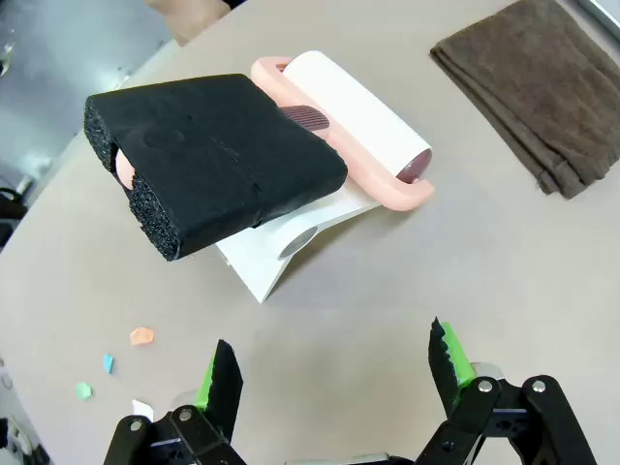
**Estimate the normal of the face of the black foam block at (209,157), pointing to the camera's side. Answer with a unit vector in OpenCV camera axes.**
(0.42, -0.60, -0.68)

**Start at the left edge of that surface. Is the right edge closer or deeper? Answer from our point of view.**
Deeper

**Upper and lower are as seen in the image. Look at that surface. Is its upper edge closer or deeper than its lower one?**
Deeper

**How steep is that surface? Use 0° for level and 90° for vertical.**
46°

